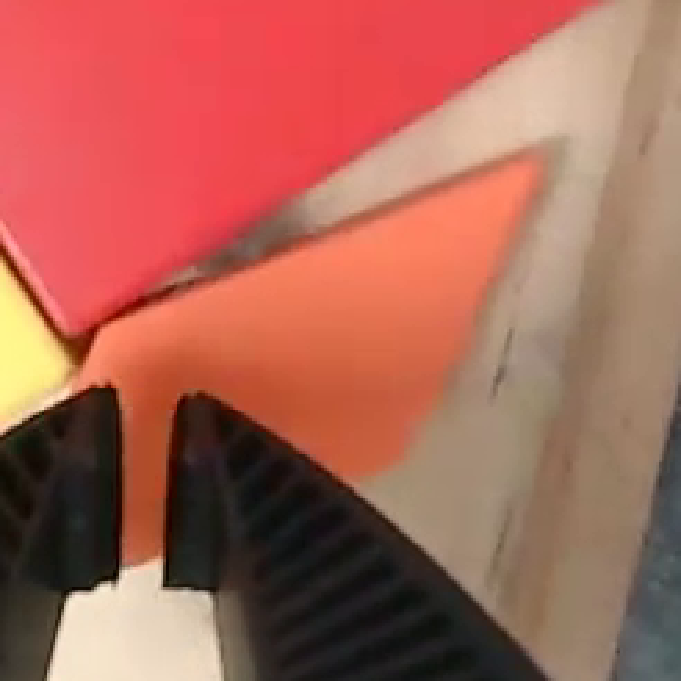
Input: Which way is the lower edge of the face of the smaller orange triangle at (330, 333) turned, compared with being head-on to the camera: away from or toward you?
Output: away
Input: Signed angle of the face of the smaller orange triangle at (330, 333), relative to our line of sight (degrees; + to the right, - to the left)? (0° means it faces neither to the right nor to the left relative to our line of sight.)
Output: 8
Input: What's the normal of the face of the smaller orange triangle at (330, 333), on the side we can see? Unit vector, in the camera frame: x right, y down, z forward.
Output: (0.15, 0.22, -0.97)
